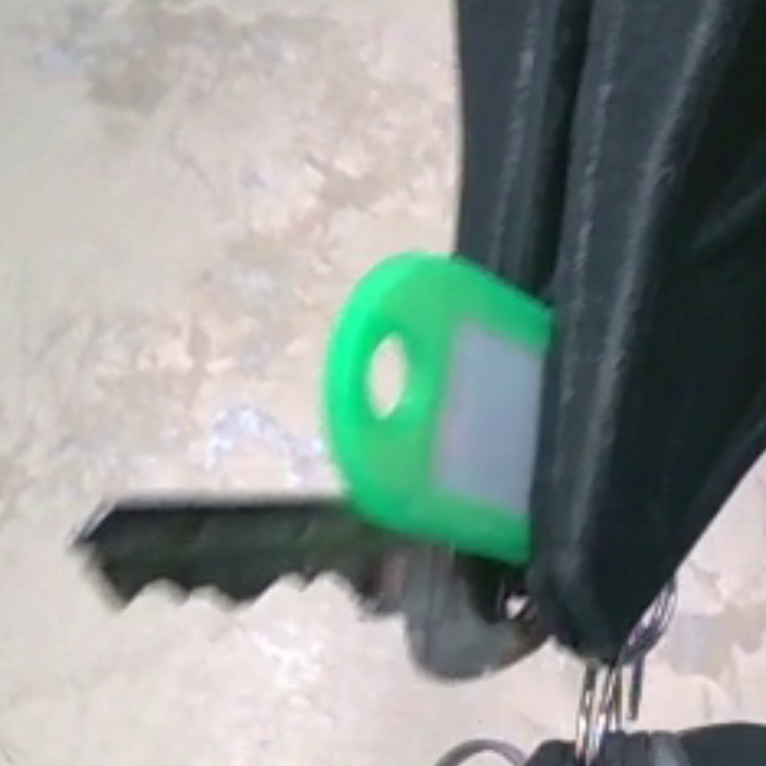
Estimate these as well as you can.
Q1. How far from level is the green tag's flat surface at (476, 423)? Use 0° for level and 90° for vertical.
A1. 70°.

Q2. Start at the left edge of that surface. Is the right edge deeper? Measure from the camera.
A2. Yep.

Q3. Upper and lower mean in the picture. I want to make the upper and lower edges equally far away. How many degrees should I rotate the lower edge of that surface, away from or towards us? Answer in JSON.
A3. {"turn": "towards", "degrees": 6}

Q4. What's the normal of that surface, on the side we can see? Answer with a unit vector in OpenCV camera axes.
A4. (0.74, 0.05, -0.67)

